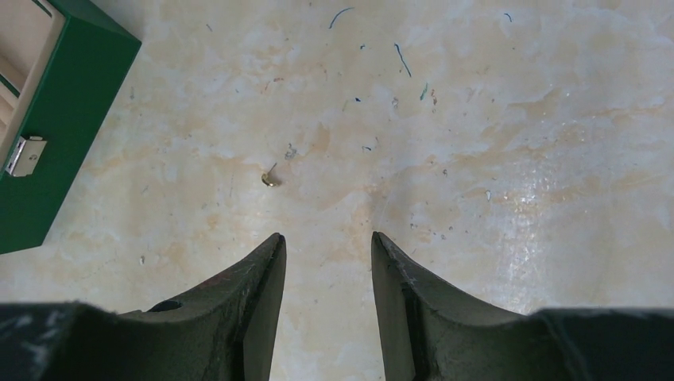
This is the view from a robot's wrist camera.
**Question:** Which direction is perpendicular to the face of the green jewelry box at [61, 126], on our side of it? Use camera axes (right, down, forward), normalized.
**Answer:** x=0.78, y=0.61, z=-0.15

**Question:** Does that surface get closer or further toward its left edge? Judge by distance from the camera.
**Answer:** Closer.

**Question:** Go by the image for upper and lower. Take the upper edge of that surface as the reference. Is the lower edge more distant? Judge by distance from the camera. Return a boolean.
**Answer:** True

